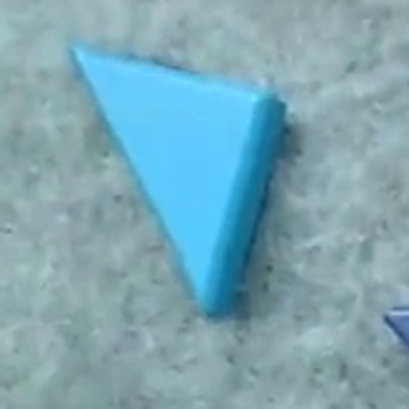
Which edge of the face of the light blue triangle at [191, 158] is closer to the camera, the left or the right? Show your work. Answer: Normal (right, down, forward): [-0.44, -0.15, -0.88]
Result: the right edge
